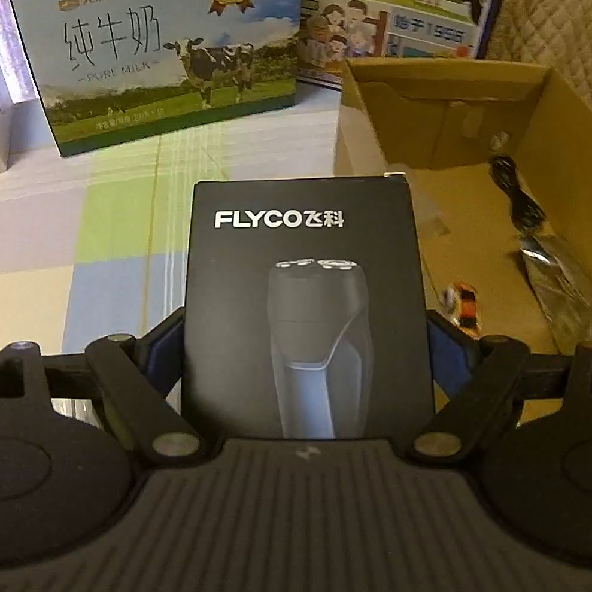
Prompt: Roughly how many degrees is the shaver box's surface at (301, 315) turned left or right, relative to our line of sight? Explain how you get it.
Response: Normal (right, down, forward): x=0.00, y=-0.27, z=-0.96
Result: 1° right

